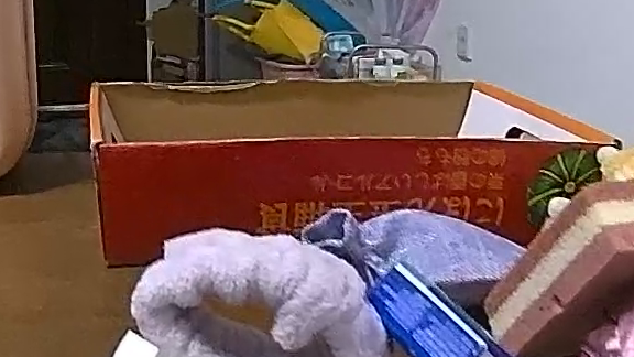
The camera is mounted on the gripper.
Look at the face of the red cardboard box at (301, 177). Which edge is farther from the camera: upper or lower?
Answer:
Lower
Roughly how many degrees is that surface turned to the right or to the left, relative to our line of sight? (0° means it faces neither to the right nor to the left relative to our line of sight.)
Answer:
Right by 15 deg
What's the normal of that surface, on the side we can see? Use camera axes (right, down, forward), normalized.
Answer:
(0.26, 0.31, -0.92)
